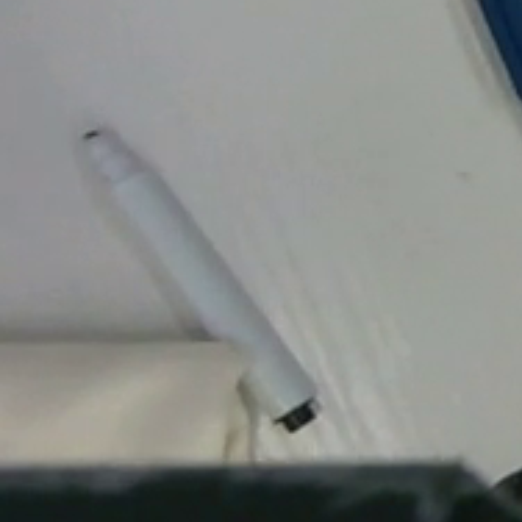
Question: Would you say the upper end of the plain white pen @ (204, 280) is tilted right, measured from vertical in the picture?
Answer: Nope

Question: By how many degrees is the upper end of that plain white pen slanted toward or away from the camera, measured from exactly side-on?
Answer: Away from the camera by 7 degrees

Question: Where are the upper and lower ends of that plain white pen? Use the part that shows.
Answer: (87, 130) and (315, 421)

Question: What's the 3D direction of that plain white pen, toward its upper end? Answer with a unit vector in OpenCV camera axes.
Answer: [-0.56, -0.82, 0.12]

